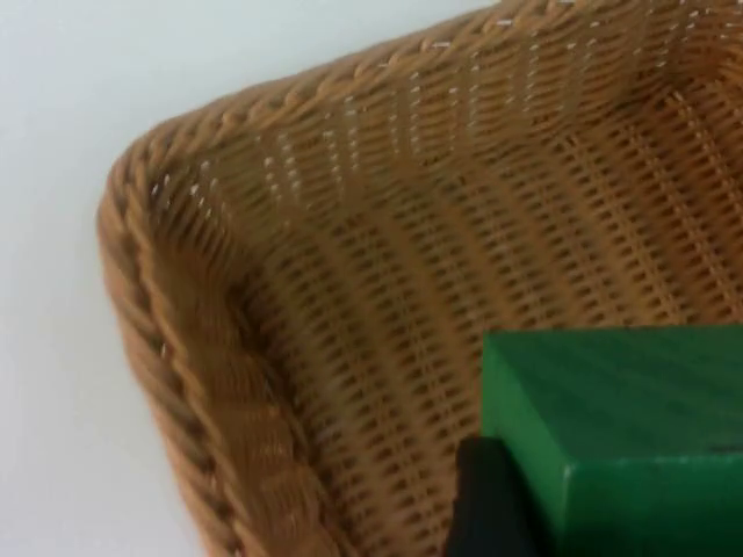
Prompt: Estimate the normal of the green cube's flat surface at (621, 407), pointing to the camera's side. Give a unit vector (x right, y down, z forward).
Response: (-0.07, -0.96, -0.27)

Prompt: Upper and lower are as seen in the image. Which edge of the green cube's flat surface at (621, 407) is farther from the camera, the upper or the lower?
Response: The upper edge

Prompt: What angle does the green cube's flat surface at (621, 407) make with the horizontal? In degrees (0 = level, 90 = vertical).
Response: 53°

